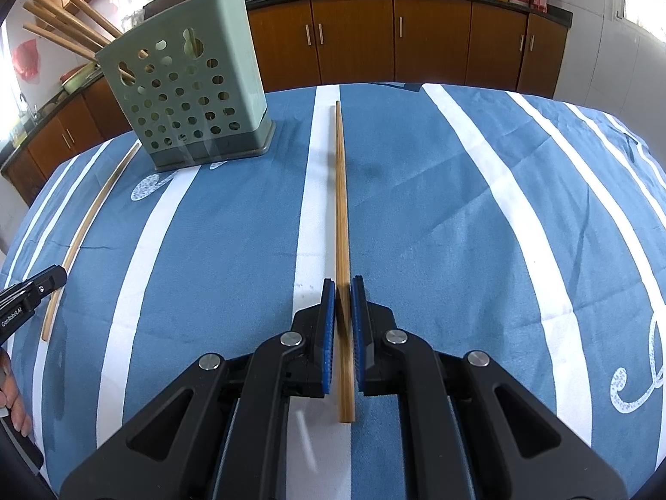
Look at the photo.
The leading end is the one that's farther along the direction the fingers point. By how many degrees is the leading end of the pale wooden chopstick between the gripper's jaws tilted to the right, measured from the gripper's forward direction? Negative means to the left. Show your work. Ends: upper (338,101); lower (347,422)
Axis, lower to upper (right, down, forward): [0.00, -0.81, 0.58]
Fingers: [0.04, -0.36, 0.93]
Result: -2
